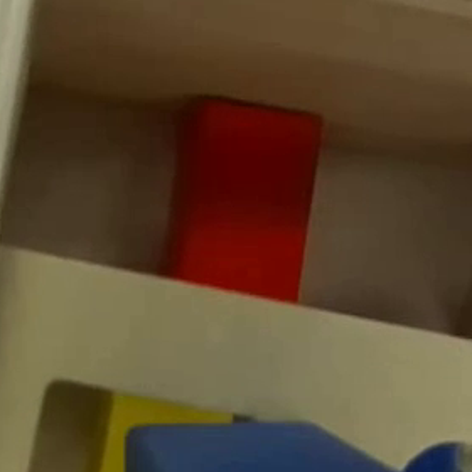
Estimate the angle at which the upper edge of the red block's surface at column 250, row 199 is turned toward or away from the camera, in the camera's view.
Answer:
6 deg away from the camera
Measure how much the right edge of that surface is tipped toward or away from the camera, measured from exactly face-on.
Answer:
8 deg away from the camera
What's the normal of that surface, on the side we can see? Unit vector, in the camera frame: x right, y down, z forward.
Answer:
(0.13, -0.07, -0.99)
